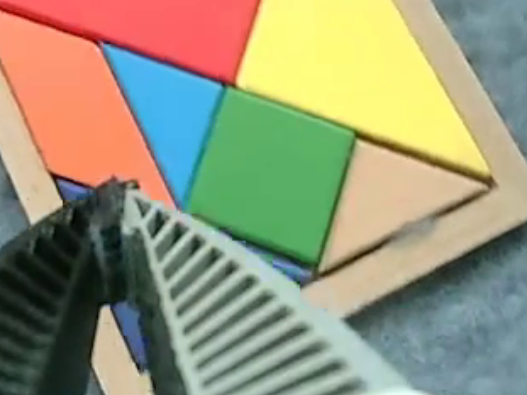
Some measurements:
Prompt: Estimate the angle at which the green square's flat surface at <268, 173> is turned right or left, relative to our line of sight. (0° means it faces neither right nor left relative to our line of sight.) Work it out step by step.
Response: Normal (right, down, forward): (0.15, -0.10, -0.98)
Result: 9° right

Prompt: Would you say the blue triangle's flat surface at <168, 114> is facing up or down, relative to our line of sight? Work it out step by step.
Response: Normal (right, down, forward): (0.15, -0.11, -0.98)
Result: up

